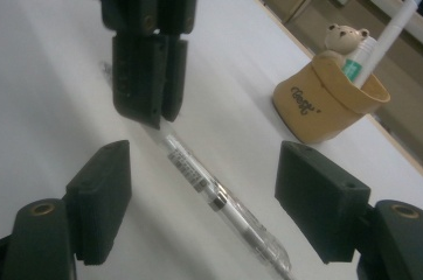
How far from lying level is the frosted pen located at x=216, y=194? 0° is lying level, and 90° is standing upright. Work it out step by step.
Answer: Ends: upper x=151, y=124; lower x=294, y=277
Axis, lower to upper (right, down, forward): x=-0.69, y=-0.72, z=0.01
Up: x=0.50, y=-0.56, z=-0.66
Result: 3°.
